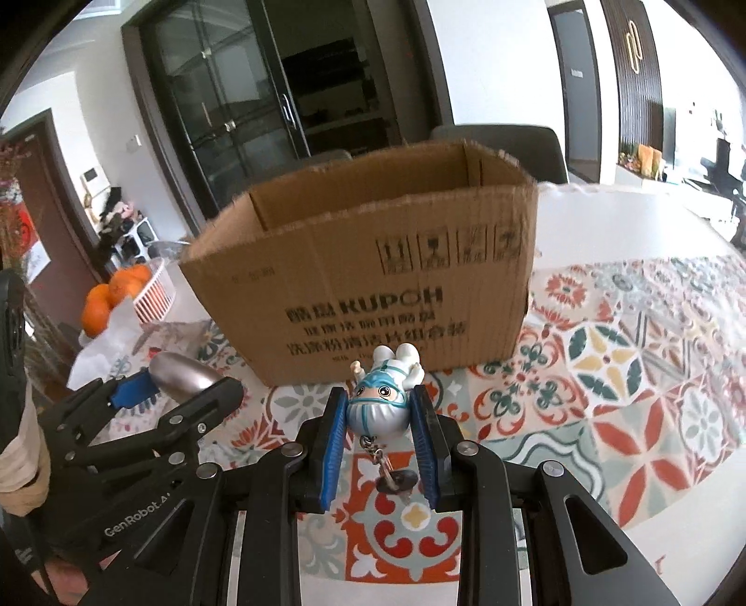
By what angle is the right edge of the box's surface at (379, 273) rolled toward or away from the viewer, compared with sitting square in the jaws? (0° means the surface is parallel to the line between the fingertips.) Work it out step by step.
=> Normal (right, down, forward): x=-0.02, y=0.66, z=-0.75
Line between the fingertips: x=1.00, y=0.00, z=-0.01
Result: Toward by 1°
